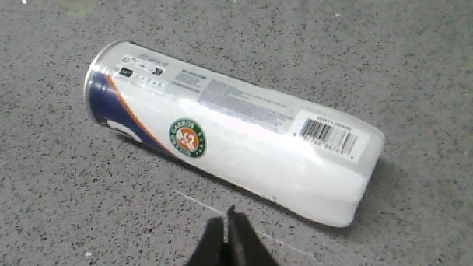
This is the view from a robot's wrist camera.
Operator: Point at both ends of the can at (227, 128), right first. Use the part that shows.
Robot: (366, 187) and (88, 70)
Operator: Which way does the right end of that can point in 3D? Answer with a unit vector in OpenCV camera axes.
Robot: (0.88, 0.37, -0.30)
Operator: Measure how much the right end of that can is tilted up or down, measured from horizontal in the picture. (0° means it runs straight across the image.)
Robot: 23° down
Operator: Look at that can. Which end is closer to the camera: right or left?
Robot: right
